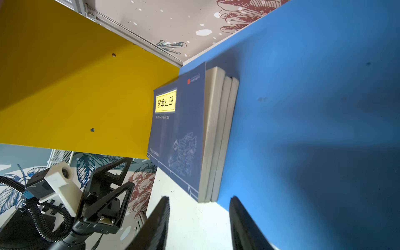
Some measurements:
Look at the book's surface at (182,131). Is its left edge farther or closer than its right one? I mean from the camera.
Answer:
Farther
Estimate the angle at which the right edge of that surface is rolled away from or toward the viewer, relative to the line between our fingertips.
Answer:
56 degrees toward the viewer
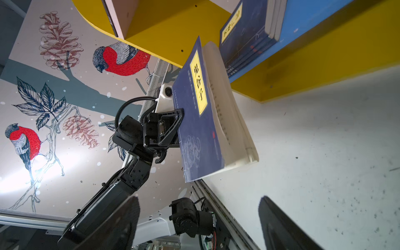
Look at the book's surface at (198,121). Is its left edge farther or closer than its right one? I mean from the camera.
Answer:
Farther
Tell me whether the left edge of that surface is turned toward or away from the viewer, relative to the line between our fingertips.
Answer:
Away from the viewer
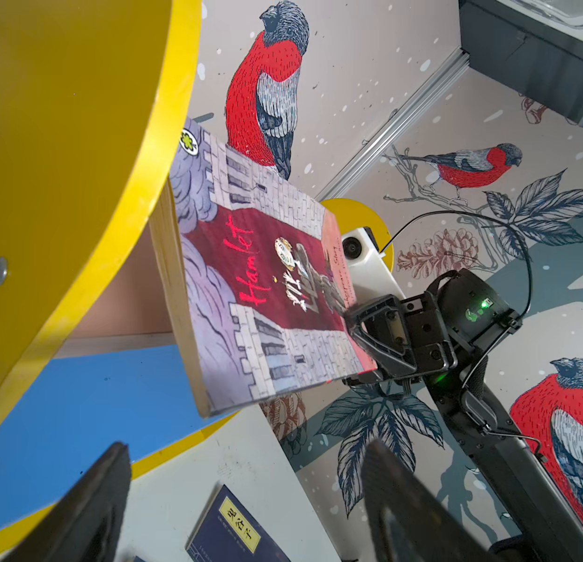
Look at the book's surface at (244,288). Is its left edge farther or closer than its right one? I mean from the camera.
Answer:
Closer
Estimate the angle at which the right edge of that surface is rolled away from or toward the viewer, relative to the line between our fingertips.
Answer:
49 degrees away from the viewer
